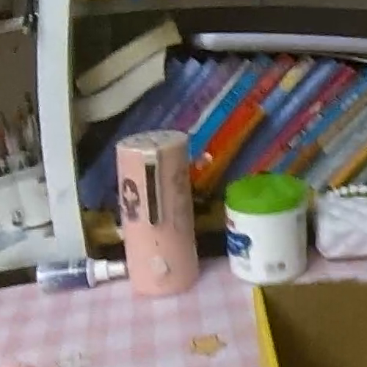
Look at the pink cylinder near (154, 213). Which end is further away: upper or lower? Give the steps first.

Ends: lower (166, 295); upper (148, 131)
Axis, upper to lower (right, down, forward): (0.10, 0.95, 0.31)
Result: lower

